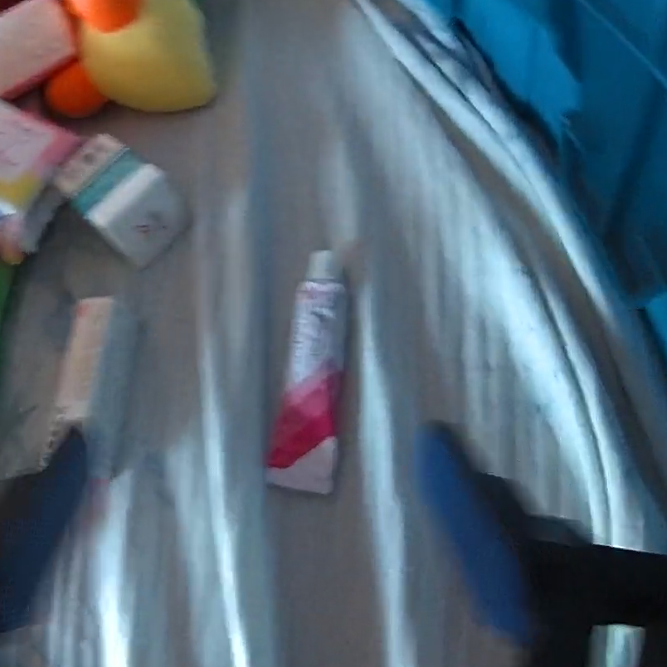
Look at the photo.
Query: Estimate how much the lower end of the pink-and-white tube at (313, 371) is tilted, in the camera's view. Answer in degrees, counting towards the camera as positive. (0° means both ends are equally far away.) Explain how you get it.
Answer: Ends: lower (297, 492); upper (327, 250)
Axis, upper to lower (right, down, forward): [-0.09, 0.91, -0.40]
Result: 21
